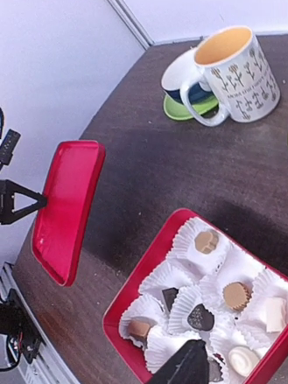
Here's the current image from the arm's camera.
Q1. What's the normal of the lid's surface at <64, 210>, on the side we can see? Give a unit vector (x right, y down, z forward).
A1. [-0.78, -0.23, -0.58]

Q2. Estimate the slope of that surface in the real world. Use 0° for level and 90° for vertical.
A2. 15 degrees

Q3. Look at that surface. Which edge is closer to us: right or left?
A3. right

